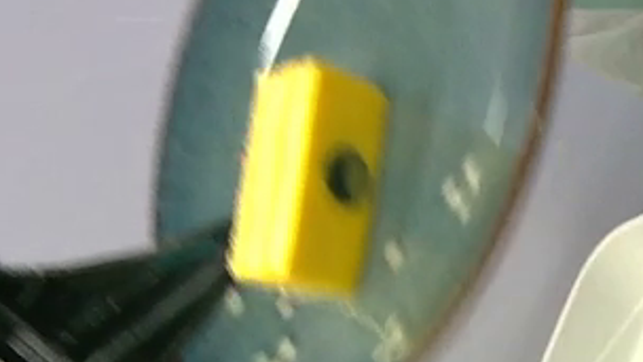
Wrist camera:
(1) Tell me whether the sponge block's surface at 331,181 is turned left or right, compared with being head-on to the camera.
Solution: right
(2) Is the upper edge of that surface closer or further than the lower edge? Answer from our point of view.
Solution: further
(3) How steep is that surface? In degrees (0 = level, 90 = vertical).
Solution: 79 degrees
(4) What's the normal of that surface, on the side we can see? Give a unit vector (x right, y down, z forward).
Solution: x=0.41, y=-0.14, z=-0.90
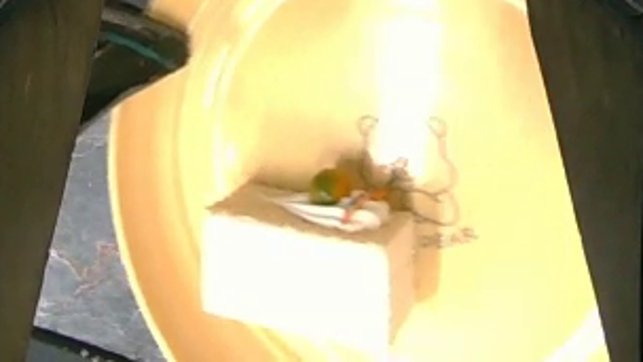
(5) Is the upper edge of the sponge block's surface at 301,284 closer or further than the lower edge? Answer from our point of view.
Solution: closer
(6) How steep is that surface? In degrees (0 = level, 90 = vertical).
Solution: 3 degrees
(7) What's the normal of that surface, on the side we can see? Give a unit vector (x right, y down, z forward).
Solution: x=-0.36, y=0.34, z=-0.87
